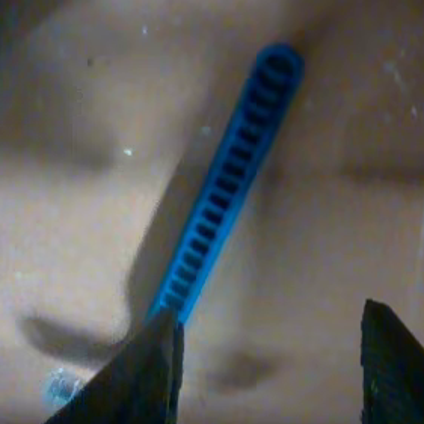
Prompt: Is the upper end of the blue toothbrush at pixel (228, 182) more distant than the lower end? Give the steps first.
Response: Ends: upper (288, 45); lower (166, 325)
Axis, lower to upper (right, down, forward): x=0.37, y=-0.85, z=-0.38
Result: Nope

